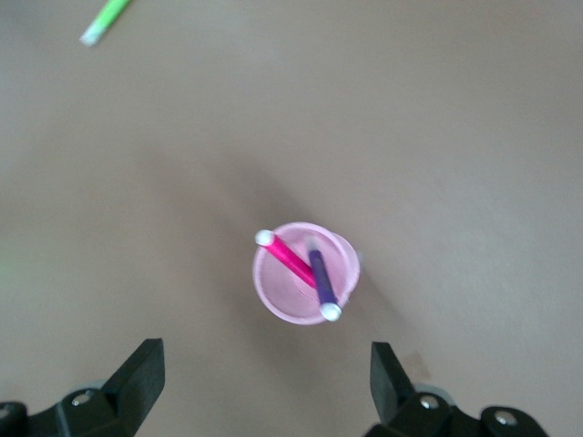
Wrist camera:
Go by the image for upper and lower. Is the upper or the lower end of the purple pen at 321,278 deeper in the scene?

Upper.

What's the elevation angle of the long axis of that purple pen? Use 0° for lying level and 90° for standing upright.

55 degrees.

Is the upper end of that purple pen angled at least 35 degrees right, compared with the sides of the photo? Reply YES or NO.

NO

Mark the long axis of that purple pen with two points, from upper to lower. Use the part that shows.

310,236 and 333,321

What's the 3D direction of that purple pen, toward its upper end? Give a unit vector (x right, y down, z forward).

x=-0.08, y=-0.41, z=0.91

